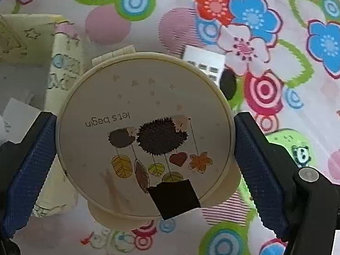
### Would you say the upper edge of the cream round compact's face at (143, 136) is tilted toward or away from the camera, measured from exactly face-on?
toward

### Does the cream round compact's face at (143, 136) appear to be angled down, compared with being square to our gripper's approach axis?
nope

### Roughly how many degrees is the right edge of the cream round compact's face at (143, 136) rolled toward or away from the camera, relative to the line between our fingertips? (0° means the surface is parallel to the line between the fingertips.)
toward by 2 deg

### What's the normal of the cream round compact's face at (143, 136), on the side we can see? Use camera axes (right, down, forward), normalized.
x=0.05, y=0.27, z=-0.96

